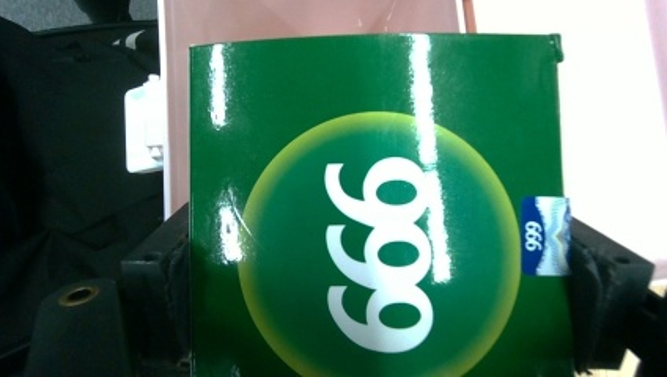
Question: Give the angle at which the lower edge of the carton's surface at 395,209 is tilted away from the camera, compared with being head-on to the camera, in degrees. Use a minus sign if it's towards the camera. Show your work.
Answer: Normal (right, down, forward): x=-0.01, y=0.00, z=-1.00
Result: 4

